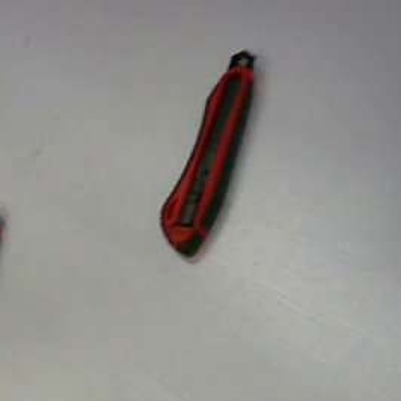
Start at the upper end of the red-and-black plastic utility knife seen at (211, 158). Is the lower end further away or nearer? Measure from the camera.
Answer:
Nearer
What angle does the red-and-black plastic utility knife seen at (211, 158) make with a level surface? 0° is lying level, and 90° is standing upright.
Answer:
0 degrees
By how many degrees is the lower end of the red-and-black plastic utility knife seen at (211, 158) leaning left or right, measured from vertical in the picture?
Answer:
Left by 19 degrees
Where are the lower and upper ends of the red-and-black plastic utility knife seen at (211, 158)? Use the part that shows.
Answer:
(178, 252) and (247, 52)
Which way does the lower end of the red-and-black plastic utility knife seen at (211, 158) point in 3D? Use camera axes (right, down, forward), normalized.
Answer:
x=-0.29, y=0.89, z=-0.36
